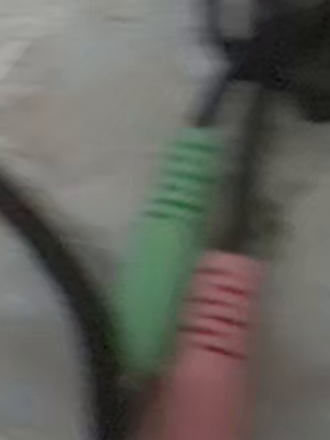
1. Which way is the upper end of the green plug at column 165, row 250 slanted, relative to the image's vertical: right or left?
Right
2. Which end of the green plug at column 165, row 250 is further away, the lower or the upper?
Upper
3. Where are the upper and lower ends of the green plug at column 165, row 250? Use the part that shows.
column 203, row 125 and column 128, row 373
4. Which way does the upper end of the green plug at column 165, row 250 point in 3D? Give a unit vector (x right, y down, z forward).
[0.25, -0.89, 0.37]
